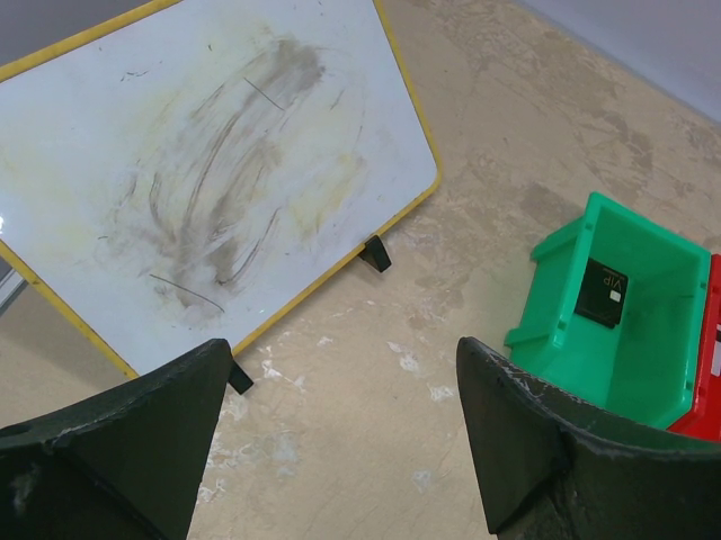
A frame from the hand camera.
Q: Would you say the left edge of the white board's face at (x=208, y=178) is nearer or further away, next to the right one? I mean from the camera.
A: nearer
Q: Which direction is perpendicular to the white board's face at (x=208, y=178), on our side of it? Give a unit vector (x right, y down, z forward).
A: (0.56, 0.20, -0.81)
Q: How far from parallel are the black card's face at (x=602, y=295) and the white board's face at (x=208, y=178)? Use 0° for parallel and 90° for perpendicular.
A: 35°
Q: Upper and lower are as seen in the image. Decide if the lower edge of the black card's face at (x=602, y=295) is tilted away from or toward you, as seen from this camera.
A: toward me
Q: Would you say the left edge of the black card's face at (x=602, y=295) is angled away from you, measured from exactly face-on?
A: no
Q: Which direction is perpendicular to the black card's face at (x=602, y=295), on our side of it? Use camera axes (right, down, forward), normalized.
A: (0.19, -0.25, -0.95)
